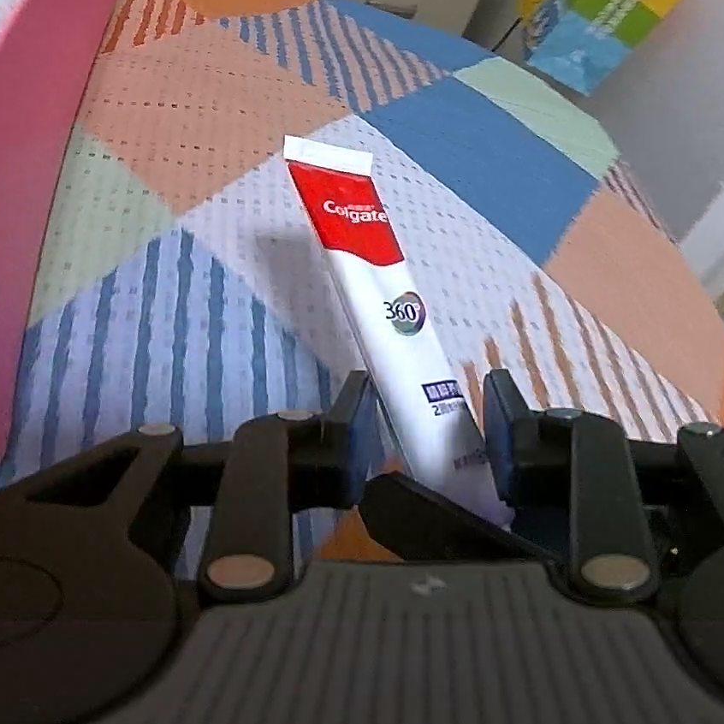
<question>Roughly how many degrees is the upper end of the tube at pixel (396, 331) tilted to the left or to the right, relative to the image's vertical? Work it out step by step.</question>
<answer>Ends: upper (313, 125); lower (482, 535)
Result: 22° to the left.</answer>
